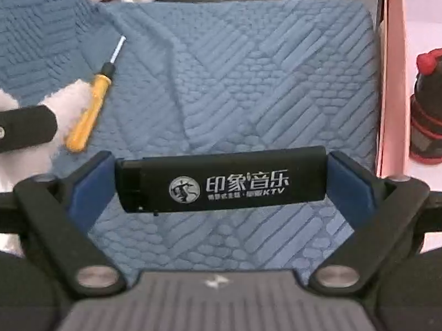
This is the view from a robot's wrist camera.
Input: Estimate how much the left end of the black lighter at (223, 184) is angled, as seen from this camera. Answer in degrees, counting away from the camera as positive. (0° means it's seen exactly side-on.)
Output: -1
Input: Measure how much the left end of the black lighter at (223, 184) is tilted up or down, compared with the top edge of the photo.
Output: down by 4 degrees
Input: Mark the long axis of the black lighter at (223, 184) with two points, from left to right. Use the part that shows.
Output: (115, 189) and (330, 173)
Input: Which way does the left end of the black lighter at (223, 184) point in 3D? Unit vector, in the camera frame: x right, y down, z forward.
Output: [-1.00, 0.08, -0.01]
